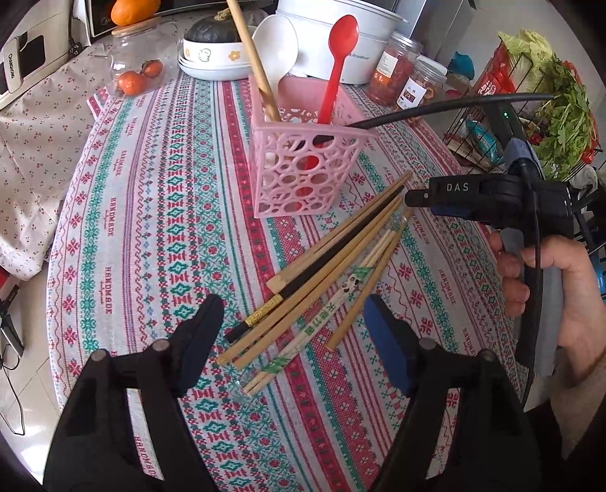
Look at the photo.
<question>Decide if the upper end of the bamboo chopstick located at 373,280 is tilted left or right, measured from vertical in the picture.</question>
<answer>right</answer>
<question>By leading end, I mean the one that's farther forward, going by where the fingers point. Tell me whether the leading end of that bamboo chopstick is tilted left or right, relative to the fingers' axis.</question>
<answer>right</answer>
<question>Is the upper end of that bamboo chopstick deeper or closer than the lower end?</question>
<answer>deeper</answer>
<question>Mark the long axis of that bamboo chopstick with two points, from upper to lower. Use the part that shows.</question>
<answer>411,208 and 328,348</answer>
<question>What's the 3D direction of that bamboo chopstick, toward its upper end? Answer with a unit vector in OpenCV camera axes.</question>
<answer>[0.59, -0.66, 0.46]</answer>
